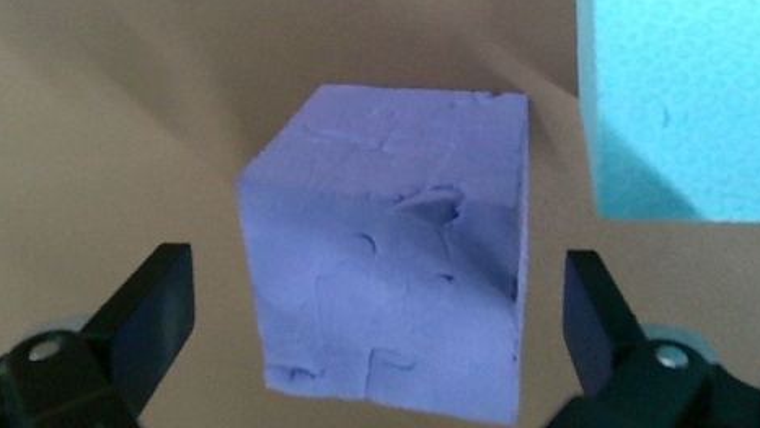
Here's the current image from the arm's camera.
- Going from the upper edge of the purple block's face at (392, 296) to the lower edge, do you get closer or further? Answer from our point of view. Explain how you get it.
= Normal (right, down, forward): [-0.20, 0.53, -0.83]
Result: Further
